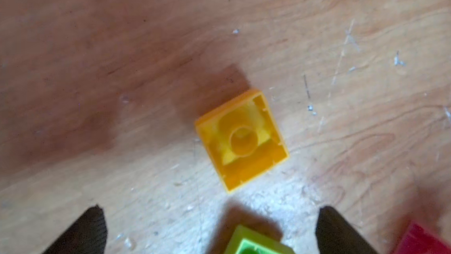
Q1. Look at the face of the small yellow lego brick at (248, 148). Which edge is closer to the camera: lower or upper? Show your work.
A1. Normal (right, down, forward): (0.09, 0.29, -0.95)
Result: Upper.

